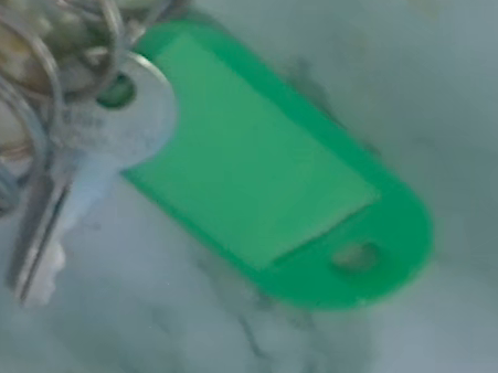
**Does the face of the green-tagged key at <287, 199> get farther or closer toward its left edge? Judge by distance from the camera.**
Closer

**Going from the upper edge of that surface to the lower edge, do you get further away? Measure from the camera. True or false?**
True

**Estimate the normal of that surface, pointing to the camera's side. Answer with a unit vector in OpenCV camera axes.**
x=0.33, y=0.58, z=-0.74

